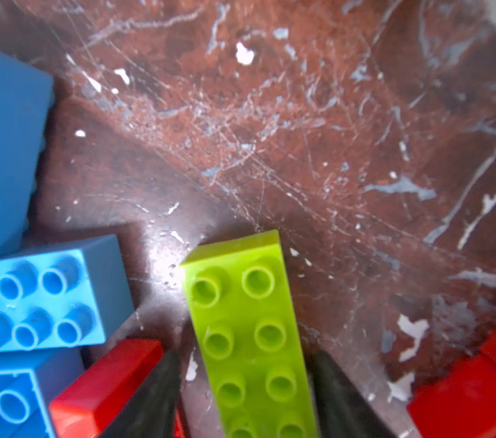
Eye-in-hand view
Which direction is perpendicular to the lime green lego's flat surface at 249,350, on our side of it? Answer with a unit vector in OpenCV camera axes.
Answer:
x=-0.05, y=0.17, z=-0.98
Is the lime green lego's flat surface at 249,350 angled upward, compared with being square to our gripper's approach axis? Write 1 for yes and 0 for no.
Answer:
1
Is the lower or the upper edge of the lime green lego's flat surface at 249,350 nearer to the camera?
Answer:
Upper.
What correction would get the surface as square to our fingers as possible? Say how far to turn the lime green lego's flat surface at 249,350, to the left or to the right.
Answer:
Turn it right by 5 deg.
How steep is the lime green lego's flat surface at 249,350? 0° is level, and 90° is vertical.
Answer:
2 deg.
